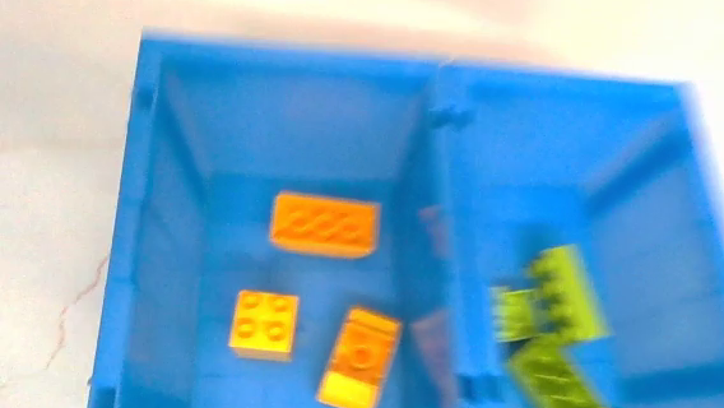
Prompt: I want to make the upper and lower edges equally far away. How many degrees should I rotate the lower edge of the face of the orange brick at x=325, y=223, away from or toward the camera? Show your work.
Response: Normal (right, down, forward): x=0.06, y=-0.35, z=-0.93
Result: Turn it 19° away from the camera.

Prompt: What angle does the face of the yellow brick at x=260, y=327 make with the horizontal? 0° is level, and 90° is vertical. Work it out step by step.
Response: Normal (right, down, forward): x=0.00, y=-0.36, z=-0.93
Up: x=0.11, y=-0.43, z=-0.89
Result: 8°.

